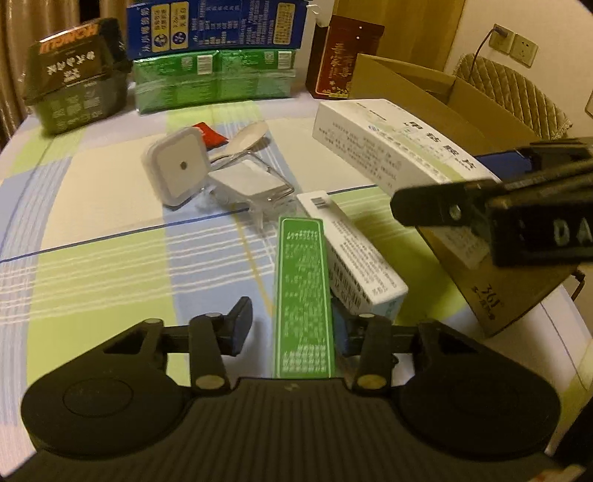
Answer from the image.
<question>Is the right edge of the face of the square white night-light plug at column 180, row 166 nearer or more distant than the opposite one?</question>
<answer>More distant</answer>
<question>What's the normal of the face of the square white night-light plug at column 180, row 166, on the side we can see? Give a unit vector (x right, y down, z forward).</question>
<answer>x=0.80, y=0.24, z=-0.55</answer>
